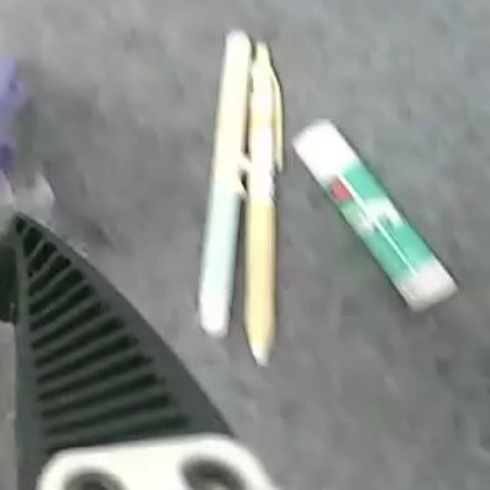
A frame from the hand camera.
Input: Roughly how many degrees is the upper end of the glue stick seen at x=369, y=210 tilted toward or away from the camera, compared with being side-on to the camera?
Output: 10 degrees away
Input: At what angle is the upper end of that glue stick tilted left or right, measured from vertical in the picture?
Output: 38 degrees left
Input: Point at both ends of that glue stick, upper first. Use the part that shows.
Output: x=305, y=127 and x=439, y=301
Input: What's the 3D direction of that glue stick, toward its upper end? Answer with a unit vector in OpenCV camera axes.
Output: [-0.51, -0.84, 0.20]
